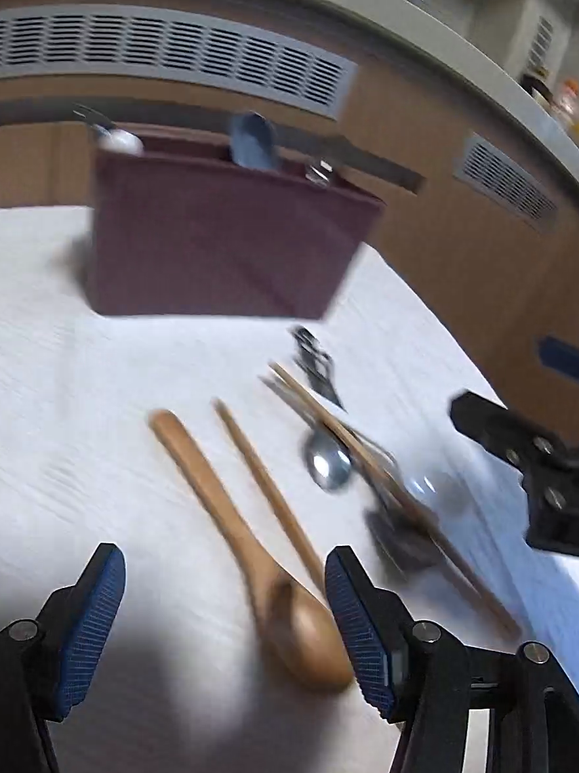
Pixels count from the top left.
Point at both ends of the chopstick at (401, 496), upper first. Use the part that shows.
(270, 363) and (518, 635)
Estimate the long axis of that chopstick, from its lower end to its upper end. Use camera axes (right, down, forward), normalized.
x=-0.69, y=-0.66, z=0.30
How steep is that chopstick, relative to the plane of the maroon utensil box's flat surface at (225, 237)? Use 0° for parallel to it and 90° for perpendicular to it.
65°
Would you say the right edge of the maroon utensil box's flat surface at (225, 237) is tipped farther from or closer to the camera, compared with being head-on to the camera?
Farther from the camera
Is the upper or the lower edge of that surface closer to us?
The upper edge
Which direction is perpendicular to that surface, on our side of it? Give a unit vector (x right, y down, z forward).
x=0.38, y=0.71, z=-0.59
